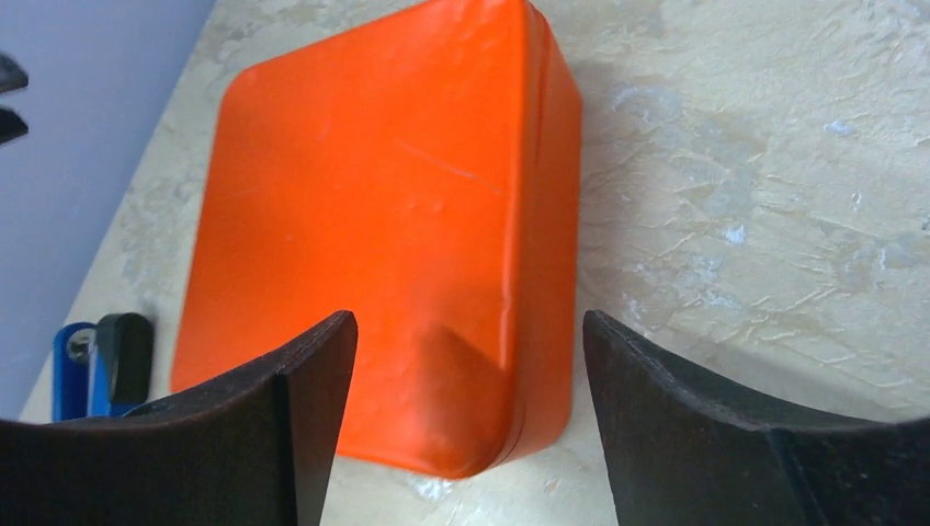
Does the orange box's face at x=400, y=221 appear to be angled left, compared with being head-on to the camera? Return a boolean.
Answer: True
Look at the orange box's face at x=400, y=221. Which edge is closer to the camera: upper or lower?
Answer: The lower edge.
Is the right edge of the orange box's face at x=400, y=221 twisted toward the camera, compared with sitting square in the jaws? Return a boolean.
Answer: True
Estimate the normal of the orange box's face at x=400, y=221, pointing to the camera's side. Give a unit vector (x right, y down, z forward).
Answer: [-0.49, -0.20, -0.85]
